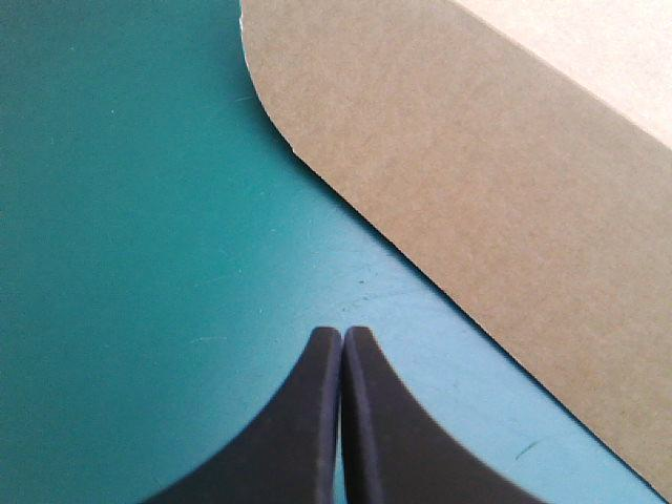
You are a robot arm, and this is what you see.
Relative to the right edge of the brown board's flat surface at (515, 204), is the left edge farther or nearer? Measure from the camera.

Farther

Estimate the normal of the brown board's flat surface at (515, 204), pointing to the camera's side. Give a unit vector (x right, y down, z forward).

x=-0.51, y=0.17, z=-0.84

